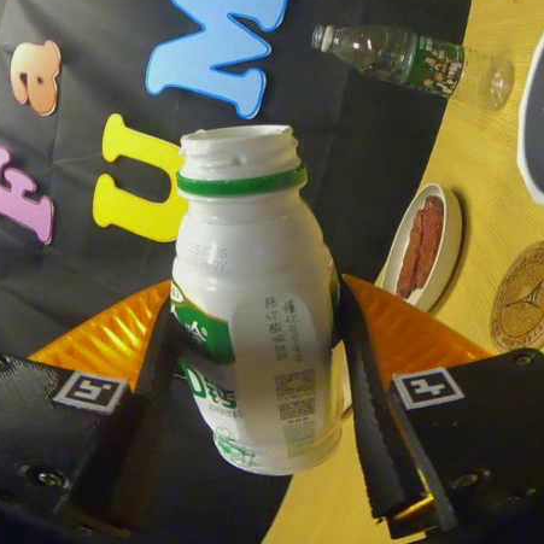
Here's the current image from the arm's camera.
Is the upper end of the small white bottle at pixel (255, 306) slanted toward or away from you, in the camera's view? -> Toward.
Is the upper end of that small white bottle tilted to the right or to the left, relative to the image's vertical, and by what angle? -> Left by 5 degrees.
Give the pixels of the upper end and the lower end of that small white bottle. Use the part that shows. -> (243, 125) and (271, 477)
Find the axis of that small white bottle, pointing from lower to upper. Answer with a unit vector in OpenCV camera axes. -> x=-0.05, y=-0.94, z=-0.32
